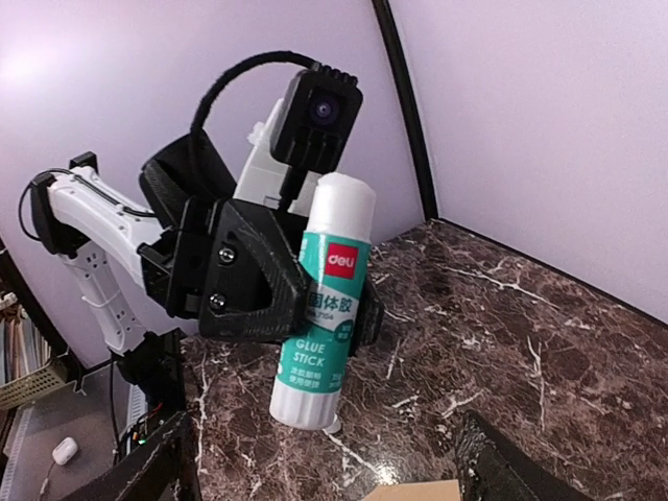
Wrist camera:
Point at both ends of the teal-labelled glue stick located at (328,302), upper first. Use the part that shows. (352,176) and (302,428)
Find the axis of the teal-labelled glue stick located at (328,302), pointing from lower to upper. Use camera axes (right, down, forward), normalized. x=0.19, y=-0.98, z=0.07
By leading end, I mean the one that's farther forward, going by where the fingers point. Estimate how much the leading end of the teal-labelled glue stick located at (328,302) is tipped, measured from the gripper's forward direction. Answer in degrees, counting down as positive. -61
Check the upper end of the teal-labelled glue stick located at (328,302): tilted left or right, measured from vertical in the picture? Right
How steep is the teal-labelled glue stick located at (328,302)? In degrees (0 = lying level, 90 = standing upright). 49°
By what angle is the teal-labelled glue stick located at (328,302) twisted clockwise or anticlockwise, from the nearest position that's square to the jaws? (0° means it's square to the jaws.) Clockwise by 13°
